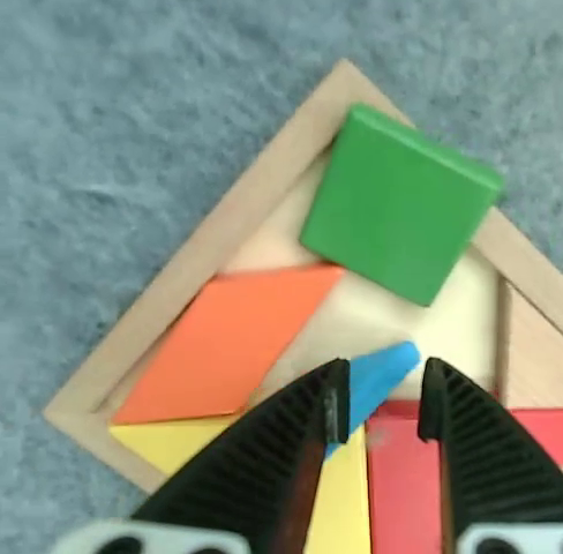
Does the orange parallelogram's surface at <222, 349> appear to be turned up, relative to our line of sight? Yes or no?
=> no
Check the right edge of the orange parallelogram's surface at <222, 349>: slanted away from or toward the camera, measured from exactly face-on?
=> toward
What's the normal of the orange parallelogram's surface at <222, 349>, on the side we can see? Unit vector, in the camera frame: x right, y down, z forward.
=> [-0.17, 0.25, -0.95]
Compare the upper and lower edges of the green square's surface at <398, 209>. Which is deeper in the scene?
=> lower
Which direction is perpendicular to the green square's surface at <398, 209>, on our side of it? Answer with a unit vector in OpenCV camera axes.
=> [-0.31, 0.49, -0.81]
